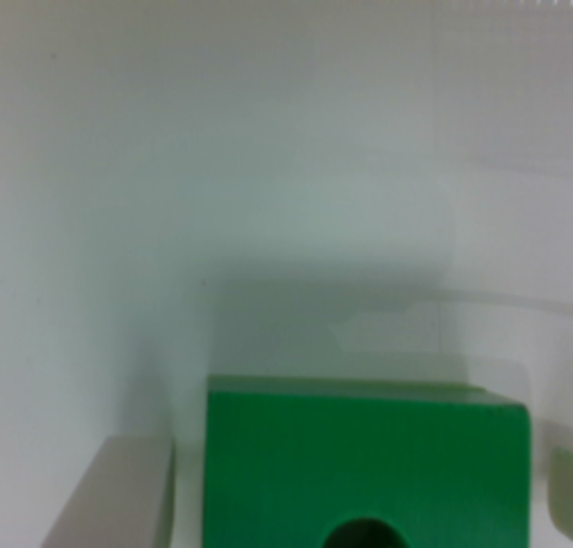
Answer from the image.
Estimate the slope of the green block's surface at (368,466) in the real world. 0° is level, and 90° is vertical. 1 degree
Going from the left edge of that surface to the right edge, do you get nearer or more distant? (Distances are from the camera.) More distant
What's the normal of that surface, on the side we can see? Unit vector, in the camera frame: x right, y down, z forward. (0.11, -0.05, -0.99)
